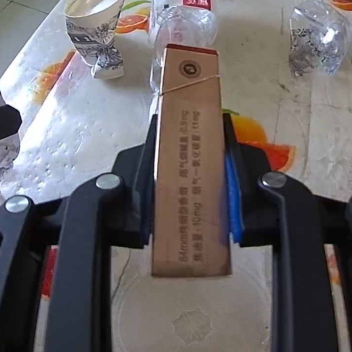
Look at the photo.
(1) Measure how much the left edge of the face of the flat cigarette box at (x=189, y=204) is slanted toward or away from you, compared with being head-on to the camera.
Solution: 7 deg toward.
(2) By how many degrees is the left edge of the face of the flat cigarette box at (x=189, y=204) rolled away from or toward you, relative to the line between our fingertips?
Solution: 7 deg toward.
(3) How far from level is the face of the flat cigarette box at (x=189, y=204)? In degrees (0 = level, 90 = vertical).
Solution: 15 deg.
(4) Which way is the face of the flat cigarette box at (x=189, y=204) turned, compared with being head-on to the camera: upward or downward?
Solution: Up.
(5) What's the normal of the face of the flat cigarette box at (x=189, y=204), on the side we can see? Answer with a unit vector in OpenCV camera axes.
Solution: (0.07, -0.35, -0.93)
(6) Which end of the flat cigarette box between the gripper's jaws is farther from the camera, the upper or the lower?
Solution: Upper.
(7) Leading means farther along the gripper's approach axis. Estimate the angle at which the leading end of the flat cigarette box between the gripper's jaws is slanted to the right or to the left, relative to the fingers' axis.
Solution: 0 deg.
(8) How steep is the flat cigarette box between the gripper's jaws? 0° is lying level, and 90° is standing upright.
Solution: 2 deg.
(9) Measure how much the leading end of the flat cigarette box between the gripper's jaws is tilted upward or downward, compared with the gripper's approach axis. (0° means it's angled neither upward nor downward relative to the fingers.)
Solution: 32 deg up.
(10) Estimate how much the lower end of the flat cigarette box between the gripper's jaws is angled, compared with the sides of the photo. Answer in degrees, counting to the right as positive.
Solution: 0
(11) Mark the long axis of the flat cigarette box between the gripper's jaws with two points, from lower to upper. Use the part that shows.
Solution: (x=190, y=278) and (x=189, y=44)
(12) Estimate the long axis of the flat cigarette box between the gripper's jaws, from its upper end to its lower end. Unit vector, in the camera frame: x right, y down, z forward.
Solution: (-0.02, 0.95, -0.33)
